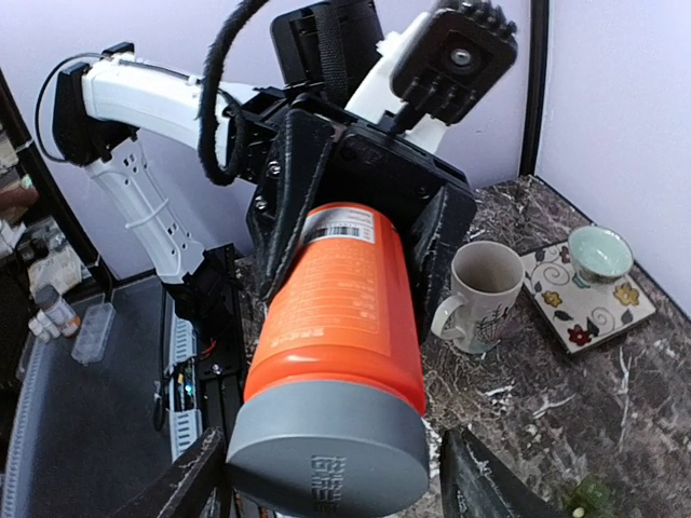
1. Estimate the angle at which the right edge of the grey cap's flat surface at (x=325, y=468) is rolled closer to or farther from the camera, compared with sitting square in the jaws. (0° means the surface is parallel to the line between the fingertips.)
Closer to the camera by 3 degrees
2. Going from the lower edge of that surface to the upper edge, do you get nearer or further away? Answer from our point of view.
Nearer
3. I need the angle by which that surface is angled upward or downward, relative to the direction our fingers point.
Downward by 1 degree
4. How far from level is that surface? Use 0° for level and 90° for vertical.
73 degrees
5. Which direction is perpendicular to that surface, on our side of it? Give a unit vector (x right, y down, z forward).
x=-0.03, y=0.44, z=-0.90
